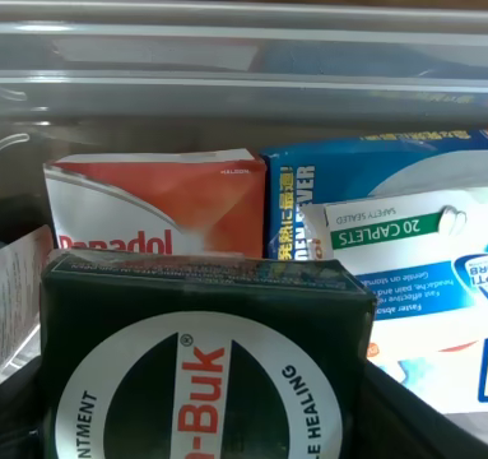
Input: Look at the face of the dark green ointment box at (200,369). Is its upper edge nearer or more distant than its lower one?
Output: nearer
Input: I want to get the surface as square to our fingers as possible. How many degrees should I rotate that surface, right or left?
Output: 0 degrees
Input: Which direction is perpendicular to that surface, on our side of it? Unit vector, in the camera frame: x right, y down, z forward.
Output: (0.14, 0.17, -0.98)
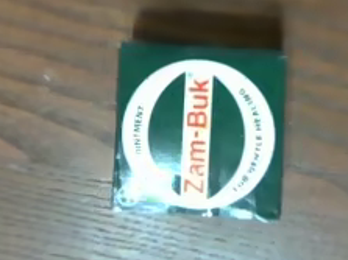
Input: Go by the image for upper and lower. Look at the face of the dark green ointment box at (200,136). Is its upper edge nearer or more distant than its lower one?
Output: nearer
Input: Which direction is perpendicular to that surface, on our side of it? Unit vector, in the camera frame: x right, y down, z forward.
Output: (-0.10, 0.24, -0.97)
